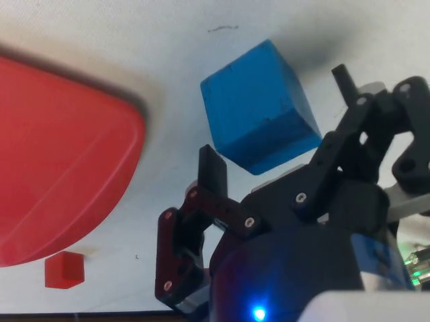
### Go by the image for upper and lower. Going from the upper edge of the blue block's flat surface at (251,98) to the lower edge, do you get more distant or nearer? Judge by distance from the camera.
nearer

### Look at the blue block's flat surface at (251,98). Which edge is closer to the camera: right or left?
right

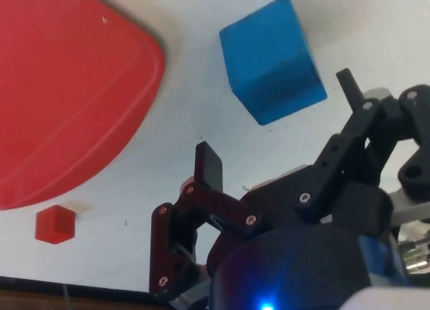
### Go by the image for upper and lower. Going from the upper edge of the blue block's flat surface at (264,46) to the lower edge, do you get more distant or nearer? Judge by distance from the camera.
nearer

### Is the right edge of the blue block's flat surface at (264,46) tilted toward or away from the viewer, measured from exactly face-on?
toward

